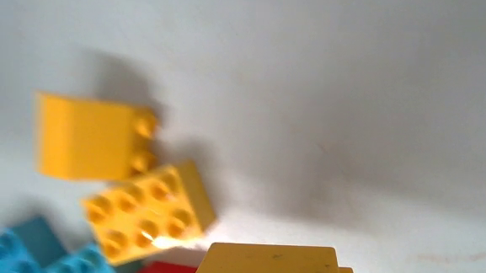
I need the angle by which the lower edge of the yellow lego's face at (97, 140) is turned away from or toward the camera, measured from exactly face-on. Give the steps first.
Normal (right, down, forward): [0.56, 0.10, -0.82]
Result: 6° away from the camera
